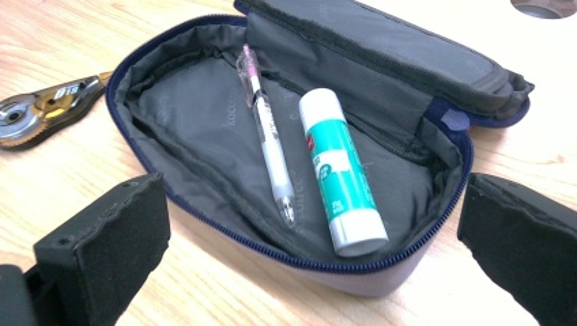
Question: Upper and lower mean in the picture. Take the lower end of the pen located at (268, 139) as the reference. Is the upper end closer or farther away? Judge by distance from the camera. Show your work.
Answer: Ends: upper (242, 45); lower (293, 227)
Axis, lower to upper (right, down, forward): (-0.25, -0.83, 0.50)
Result: farther away

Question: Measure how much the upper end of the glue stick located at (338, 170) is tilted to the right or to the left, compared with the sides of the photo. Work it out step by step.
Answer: Ends: upper (312, 90); lower (365, 253)
Result: 18° left

